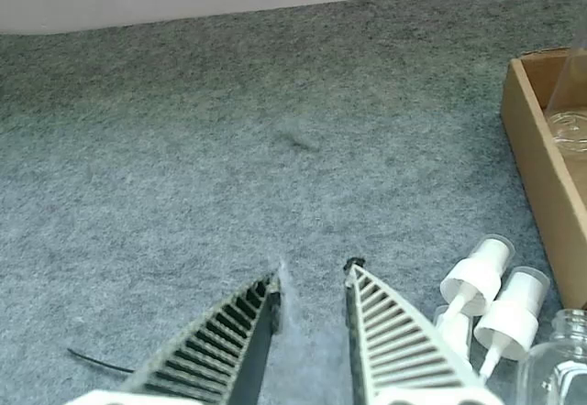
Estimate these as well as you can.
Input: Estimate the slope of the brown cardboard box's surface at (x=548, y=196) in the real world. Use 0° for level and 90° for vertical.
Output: 89 degrees
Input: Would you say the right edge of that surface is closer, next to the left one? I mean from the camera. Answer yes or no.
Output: Yes
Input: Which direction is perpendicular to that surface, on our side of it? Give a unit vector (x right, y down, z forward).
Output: x=-0.98, y=0.07, z=0.18
